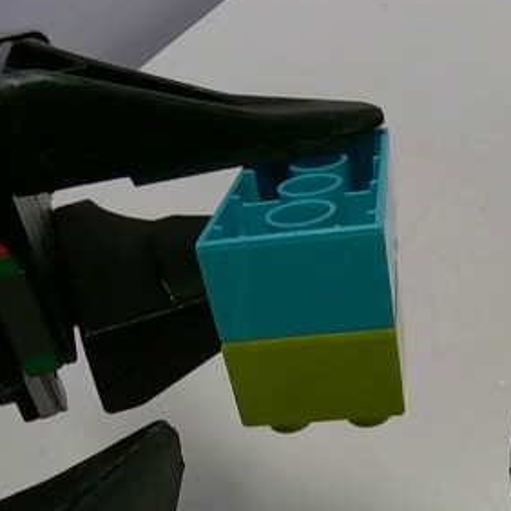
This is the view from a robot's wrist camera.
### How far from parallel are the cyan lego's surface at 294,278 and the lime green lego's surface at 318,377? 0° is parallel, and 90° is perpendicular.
1°

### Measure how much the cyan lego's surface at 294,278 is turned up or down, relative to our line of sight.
down by 23°

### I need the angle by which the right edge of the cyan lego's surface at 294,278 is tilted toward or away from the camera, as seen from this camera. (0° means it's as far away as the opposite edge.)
toward by 7°

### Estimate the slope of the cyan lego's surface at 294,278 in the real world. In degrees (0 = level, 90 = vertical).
63°

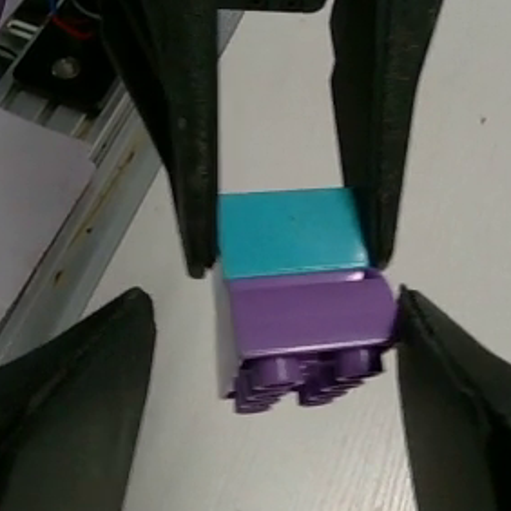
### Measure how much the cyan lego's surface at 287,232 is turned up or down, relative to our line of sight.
up by 30°

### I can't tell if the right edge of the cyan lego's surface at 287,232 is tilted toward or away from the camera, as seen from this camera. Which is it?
away

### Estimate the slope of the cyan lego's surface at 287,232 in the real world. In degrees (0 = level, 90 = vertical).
3°

